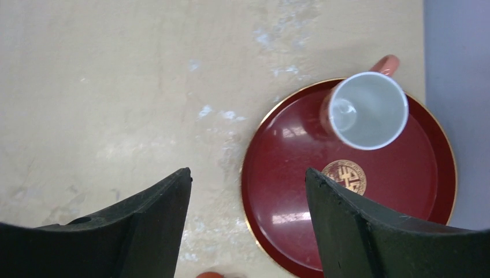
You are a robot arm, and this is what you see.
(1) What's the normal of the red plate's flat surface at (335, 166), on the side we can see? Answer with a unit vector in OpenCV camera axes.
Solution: (-0.05, 0.07, -1.00)
